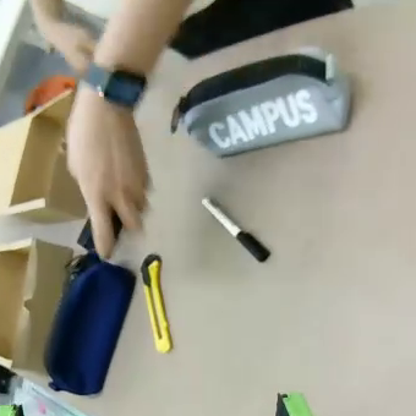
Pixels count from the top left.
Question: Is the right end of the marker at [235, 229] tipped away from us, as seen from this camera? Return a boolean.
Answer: false

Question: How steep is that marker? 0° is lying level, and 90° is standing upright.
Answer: 2°

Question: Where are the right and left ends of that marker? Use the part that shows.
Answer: [266, 259] and [202, 199]

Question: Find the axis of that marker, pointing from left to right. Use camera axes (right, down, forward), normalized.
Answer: (0.50, 0.46, -0.73)

